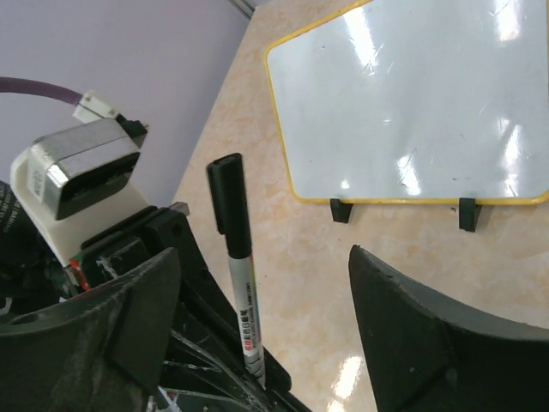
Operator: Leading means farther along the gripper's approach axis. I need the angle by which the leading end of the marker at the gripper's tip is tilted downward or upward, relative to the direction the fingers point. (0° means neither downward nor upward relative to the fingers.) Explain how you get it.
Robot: Ends: upper (222,155); lower (261,387)
Axis, lower to upper (right, down, forward): [-0.08, -0.87, -0.49]
Fingers: [0.00, -0.76, 0.65]
Result: up by 70°
